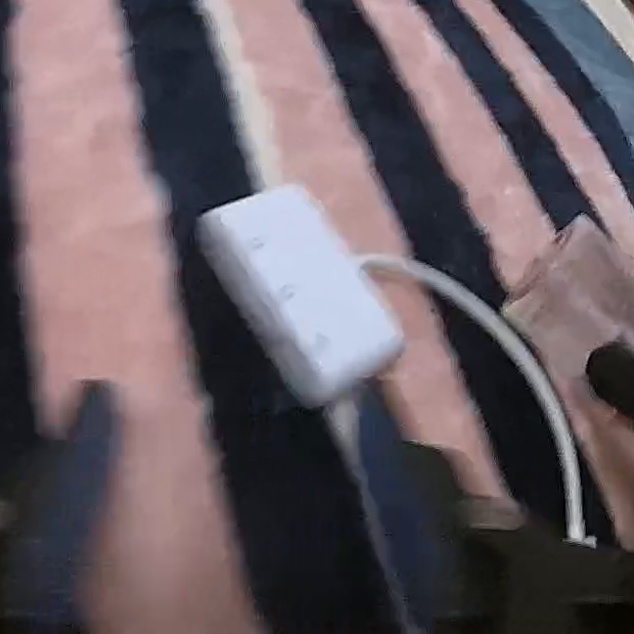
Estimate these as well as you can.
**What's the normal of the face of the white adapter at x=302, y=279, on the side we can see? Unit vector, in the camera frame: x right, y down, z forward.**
(0.35, -0.41, -0.84)

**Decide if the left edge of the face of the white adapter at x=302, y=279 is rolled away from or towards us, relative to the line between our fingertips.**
towards us

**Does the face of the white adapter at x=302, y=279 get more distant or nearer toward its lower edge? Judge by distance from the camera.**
nearer

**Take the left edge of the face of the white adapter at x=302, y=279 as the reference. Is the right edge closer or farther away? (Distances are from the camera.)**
farther away

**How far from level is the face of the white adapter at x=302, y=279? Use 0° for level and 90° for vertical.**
3 degrees

